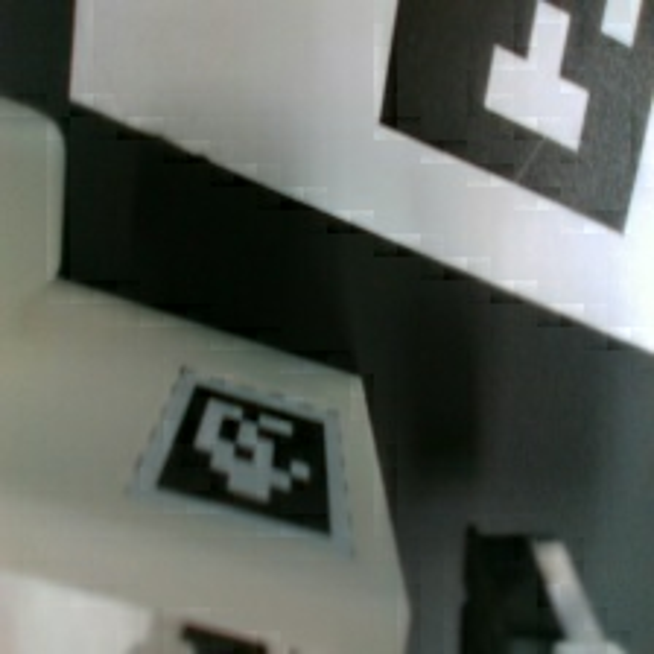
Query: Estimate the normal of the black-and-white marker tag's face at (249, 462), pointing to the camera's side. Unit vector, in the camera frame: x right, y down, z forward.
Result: [0.21, -0.95, -0.23]
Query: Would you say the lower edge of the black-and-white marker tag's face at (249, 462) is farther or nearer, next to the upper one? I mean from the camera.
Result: Nearer
